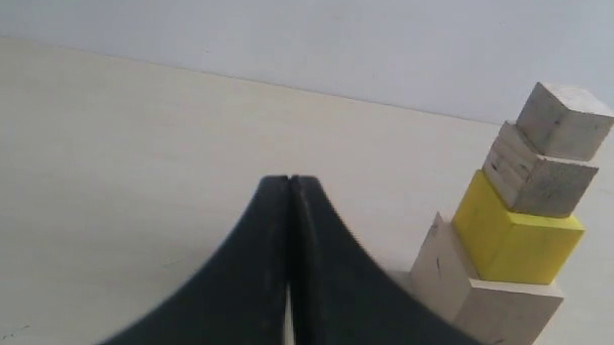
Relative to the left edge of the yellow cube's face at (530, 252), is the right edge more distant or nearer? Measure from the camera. more distant
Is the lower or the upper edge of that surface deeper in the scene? the lower edge
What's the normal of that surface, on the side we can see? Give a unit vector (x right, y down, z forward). [0.09, 0.63, -0.77]
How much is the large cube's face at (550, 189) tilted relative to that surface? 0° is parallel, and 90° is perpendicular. 2 degrees
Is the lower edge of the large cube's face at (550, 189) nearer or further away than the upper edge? further away
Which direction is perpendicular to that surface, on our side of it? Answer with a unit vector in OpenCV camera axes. [0.07, 0.61, -0.79]
